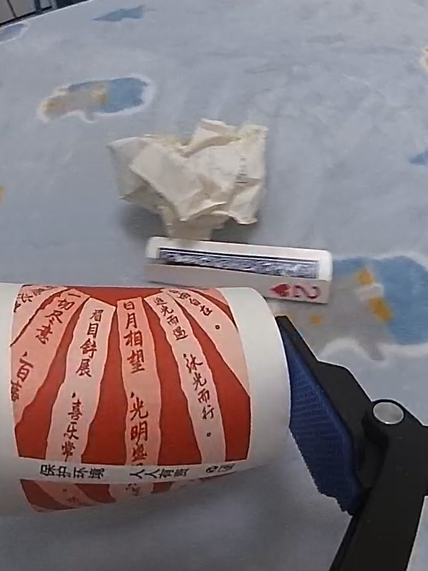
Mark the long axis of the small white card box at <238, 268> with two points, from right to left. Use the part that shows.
<332, 281> and <144, 254>
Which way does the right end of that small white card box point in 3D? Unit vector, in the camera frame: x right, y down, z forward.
(0.97, 0.16, -0.20)
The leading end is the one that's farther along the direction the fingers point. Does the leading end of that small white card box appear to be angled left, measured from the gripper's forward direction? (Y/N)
Y
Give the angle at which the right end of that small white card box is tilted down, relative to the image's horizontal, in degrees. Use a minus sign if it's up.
8
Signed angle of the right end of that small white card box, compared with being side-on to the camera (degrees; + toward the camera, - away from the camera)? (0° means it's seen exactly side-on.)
9
